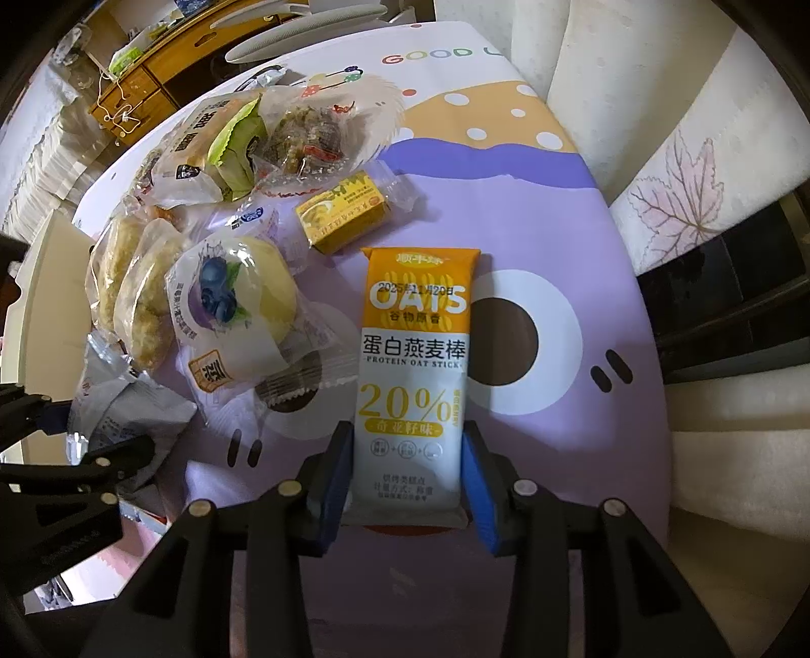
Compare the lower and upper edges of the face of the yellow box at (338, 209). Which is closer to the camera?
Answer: lower
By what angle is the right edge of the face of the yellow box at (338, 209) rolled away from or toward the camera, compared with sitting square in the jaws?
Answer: toward by 7°
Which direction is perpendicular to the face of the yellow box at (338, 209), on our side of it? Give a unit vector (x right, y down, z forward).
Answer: [-0.13, -0.12, -0.98]
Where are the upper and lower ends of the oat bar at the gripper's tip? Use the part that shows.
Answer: (424, 243) and (400, 533)
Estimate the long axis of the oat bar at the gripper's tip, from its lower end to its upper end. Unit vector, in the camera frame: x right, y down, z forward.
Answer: [0.08, -0.97, 0.21]
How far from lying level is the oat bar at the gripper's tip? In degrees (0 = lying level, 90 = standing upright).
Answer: 0°
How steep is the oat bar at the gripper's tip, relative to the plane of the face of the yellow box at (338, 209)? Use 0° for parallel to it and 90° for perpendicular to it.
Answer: 6°
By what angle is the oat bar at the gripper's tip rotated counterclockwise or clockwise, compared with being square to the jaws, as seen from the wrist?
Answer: clockwise by 5°
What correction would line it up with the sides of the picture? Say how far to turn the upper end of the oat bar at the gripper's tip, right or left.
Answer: turn it left by 5°
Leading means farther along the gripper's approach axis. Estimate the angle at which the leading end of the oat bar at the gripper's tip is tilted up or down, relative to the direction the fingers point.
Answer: up by 66°
